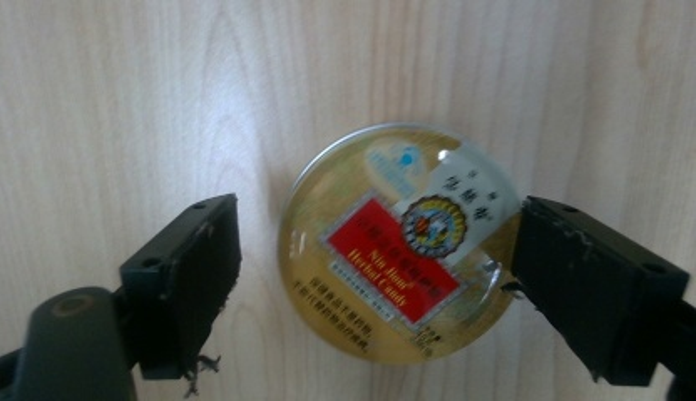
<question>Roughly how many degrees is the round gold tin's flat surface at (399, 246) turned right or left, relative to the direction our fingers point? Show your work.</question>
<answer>Normal (right, down, forward): [0.01, 0.21, -0.98]
Fingers: [-0.02, -0.31, 0.95]
Result: 1 degree left</answer>
